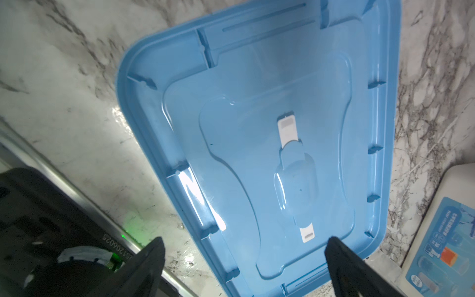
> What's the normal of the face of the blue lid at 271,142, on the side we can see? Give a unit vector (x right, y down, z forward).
[0.23, 0.31, -0.92]
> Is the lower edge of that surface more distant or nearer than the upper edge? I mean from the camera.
More distant
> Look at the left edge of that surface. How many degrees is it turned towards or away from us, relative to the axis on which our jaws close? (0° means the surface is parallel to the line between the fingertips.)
Towards by 15 degrees
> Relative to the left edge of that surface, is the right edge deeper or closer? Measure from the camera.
Deeper
